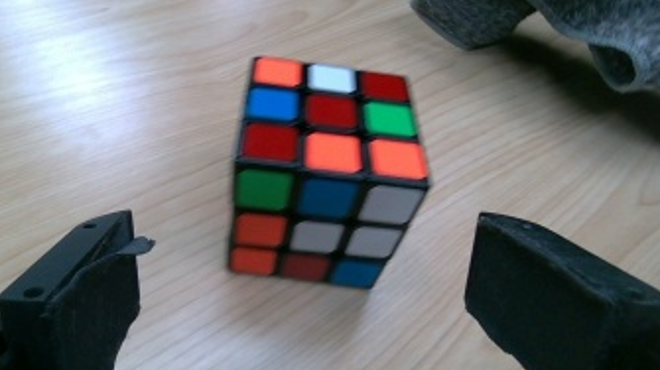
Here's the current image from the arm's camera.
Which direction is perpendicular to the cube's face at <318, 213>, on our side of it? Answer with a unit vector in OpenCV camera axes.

(0.04, 0.70, -0.71)

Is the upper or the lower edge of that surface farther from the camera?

Lower.

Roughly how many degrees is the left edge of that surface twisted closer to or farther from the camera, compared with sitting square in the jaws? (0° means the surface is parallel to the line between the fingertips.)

4 degrees farther.

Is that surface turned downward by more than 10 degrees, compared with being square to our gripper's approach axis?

Yes.

